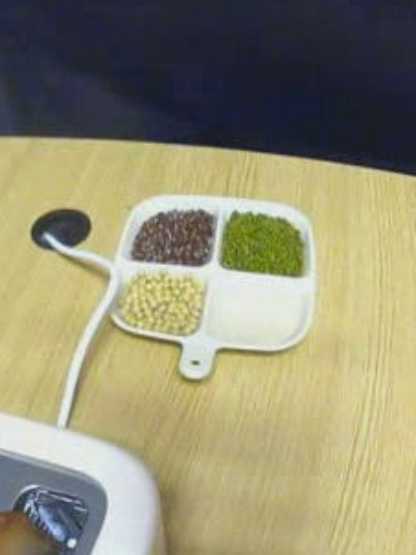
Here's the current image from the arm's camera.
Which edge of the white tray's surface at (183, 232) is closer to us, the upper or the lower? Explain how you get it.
Normal (right, down, forward): x=-0.07, y=-0.64, z=-0.77
Result: lower
